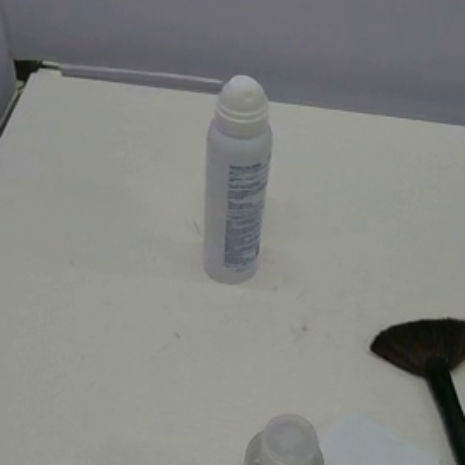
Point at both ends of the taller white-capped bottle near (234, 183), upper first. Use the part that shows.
(244, 76) and (225, 282)
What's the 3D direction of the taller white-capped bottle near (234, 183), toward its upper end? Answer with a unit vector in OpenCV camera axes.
[0.07, -0.77, -0.64]
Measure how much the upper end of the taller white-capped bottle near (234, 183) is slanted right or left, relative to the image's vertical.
right by 5 degrees
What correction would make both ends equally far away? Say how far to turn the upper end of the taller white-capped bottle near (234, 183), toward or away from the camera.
turn it away from the camera by 36 degrees
